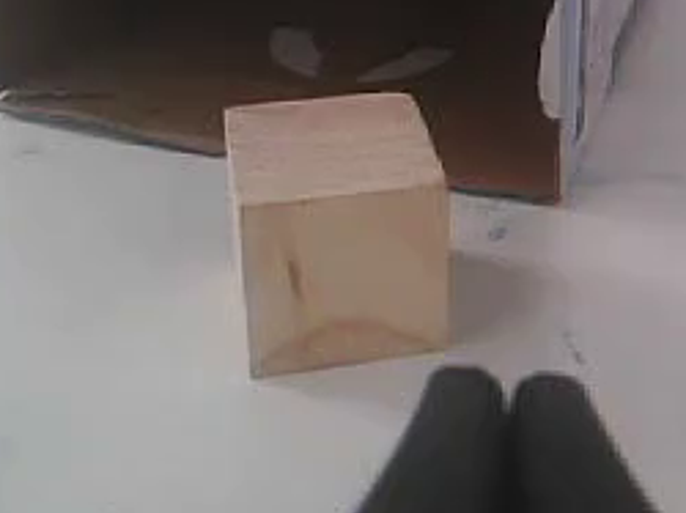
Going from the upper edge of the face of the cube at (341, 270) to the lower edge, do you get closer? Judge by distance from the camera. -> no
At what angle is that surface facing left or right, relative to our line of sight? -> 10 degrees right
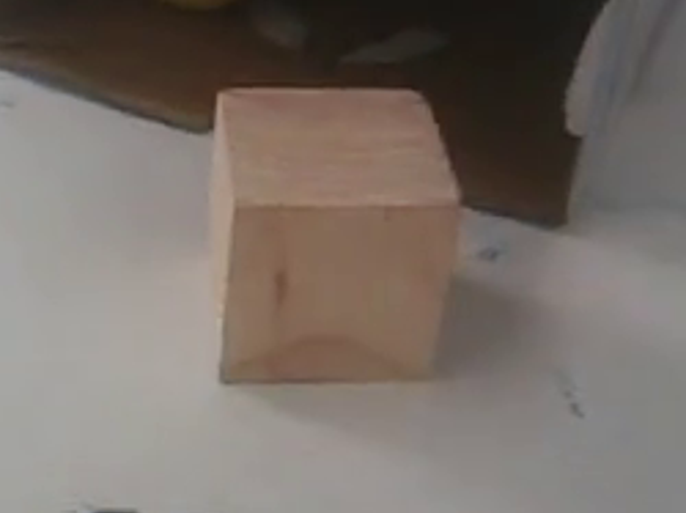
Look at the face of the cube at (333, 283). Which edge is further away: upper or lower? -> the lower edge
